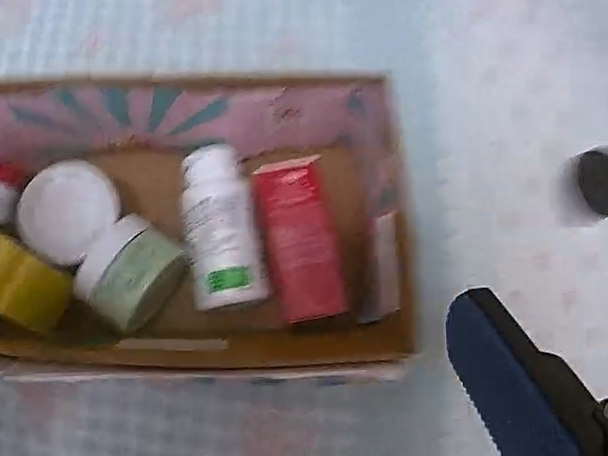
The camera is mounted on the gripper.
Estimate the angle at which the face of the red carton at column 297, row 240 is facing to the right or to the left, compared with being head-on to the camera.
3° right
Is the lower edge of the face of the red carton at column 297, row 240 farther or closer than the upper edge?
closer
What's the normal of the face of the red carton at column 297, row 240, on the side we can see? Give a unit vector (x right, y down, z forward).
(0.06, -0.24, -0.97)
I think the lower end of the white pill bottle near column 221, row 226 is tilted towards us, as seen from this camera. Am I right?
yes
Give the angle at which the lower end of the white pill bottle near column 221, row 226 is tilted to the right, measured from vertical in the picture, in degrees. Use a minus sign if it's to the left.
9
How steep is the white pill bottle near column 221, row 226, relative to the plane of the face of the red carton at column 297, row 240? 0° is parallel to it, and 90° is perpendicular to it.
0°
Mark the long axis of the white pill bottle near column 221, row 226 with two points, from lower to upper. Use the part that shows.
column 234, row 306 and column 207, row 145
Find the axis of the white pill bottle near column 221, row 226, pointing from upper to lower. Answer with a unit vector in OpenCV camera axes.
(0.20, 0.95, -0.23)
